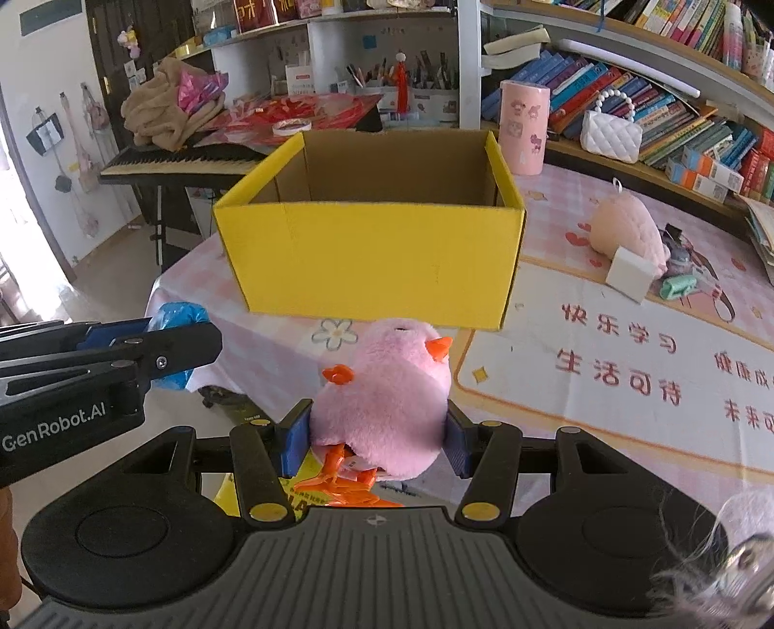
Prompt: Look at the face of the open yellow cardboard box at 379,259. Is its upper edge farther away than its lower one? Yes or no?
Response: no

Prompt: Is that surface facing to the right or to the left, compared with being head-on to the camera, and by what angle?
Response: to the left by 11 degrees

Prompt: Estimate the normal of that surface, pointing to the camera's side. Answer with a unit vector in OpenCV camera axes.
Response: [-0.14, 0.70, -0.70]

